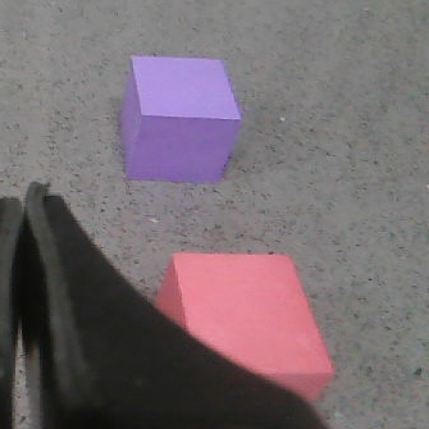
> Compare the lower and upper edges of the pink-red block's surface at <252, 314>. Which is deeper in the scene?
Upper
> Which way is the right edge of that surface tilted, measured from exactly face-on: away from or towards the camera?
Away
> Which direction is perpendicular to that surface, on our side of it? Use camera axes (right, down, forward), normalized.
[0.24, -0.62, -0.74]
